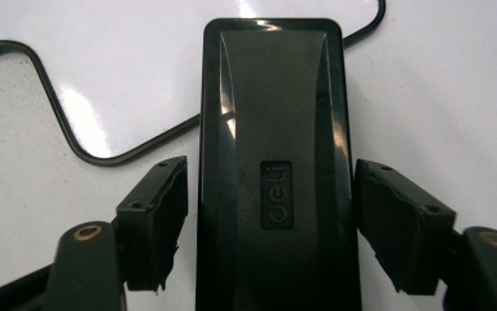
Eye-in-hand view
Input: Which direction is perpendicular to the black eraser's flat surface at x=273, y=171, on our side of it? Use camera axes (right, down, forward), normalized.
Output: x=0.01, y=-0.22, z=-0.97
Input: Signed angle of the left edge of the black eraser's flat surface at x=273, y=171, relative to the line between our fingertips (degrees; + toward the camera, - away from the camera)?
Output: -1
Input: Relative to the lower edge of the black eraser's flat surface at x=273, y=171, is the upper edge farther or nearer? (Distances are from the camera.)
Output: Farther.
